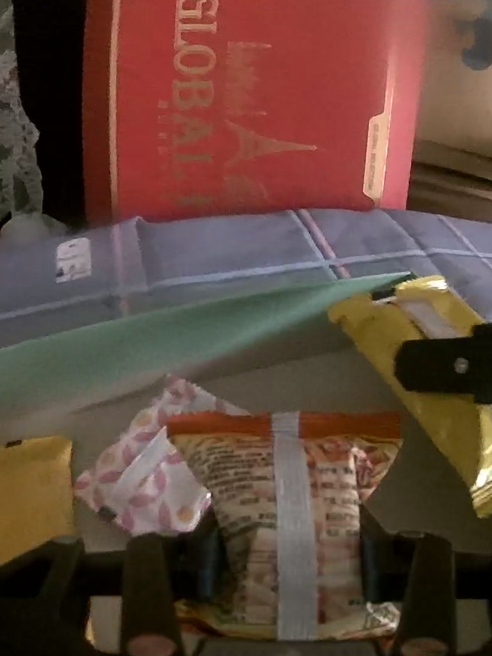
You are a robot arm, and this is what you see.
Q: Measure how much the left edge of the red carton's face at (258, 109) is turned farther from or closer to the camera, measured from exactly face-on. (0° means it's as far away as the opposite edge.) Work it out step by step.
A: Normal (right, down, forward): (0.09, 0.42, -0.90)
Result: closer by 6°
